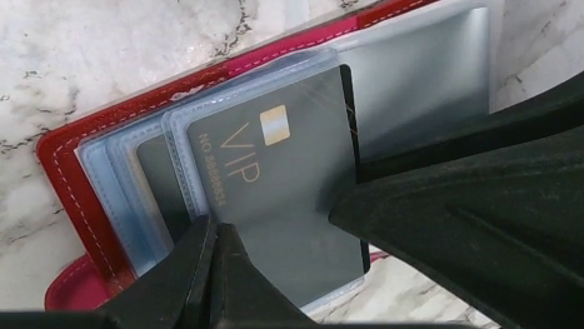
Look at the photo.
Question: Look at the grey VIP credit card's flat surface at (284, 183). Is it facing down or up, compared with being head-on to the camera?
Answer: Down.

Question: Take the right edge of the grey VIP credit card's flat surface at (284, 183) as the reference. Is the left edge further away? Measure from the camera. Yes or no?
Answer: No.

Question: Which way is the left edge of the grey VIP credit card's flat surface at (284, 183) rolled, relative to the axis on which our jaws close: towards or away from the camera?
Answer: Towards the camera.

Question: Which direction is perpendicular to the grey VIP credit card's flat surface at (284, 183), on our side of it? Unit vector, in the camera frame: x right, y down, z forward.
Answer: (0.48, 0.37, -0.80)

